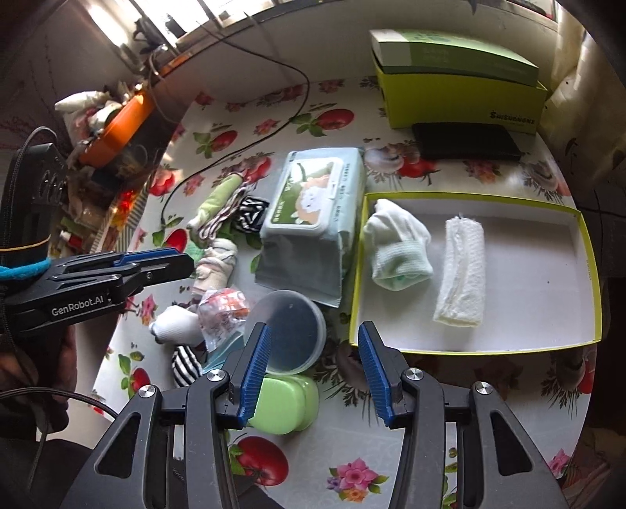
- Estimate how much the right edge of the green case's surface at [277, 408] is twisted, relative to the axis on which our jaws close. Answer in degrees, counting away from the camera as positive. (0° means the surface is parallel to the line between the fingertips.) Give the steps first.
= Normal (right, down, forward): [-0.31, -0.41, -0.86]
Line between the fingertips: [1.00, 0.00, 0.00]
Result: -18
